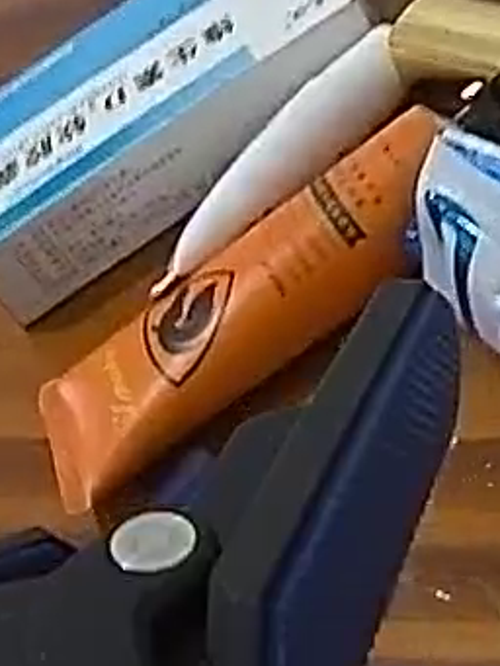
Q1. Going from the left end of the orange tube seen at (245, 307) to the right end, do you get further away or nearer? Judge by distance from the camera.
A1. Nearer.

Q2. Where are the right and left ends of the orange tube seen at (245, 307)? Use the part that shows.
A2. (452, 136) and (44, 479)

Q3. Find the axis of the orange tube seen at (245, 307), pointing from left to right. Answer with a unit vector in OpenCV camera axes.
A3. (0.75, -0.63, -0.20)

